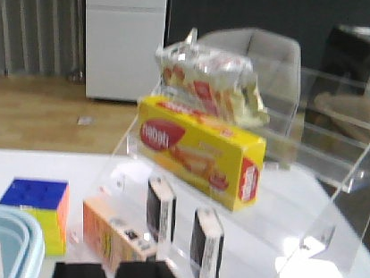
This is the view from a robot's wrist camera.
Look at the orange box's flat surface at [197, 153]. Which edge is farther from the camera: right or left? the left edge
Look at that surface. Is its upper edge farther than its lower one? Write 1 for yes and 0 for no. 0
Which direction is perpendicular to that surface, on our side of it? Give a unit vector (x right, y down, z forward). (-0.74, 0.24, -0.62)
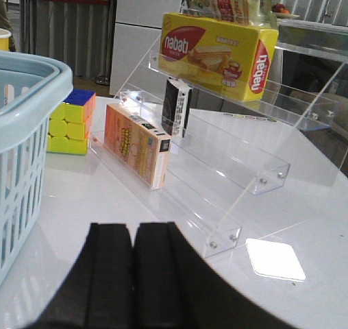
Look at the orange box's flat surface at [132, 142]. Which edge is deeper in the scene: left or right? the left edge
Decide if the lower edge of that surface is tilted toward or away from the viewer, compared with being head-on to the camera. away
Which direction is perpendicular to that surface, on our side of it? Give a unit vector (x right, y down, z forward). (-0.78, 0.16, -0.60)
